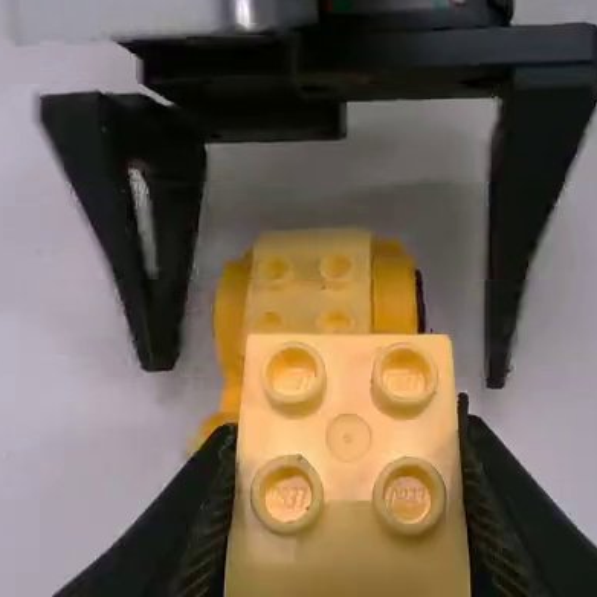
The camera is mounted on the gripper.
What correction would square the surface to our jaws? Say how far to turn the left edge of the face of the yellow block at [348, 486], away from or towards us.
0 degrees

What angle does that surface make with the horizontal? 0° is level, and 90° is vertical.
8 degrees

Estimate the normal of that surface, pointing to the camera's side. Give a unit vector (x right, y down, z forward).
x=-0.08, y=-0.38, z=-0.92

